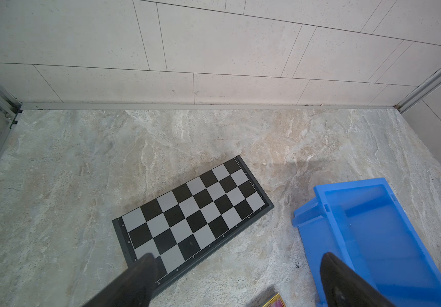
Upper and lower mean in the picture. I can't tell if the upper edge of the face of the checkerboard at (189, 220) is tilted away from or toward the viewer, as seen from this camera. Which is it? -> away from the viewer
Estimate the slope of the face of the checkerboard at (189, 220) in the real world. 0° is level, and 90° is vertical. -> 0°
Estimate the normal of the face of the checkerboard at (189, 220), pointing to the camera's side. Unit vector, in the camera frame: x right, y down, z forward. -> (0.10, -0.52, -0.85)
